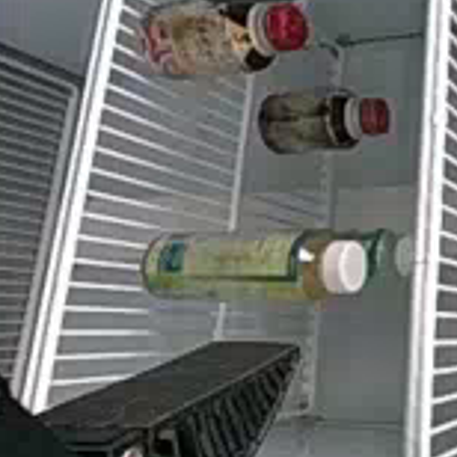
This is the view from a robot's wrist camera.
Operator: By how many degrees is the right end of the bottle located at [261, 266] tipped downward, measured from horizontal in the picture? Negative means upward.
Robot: -1
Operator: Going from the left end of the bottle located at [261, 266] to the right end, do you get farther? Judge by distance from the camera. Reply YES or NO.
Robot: NO
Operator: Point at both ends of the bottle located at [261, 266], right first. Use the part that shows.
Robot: [366, 265] and [143, 267]
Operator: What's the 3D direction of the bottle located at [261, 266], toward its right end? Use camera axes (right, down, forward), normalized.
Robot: (0.82, 0.00, -0.57)
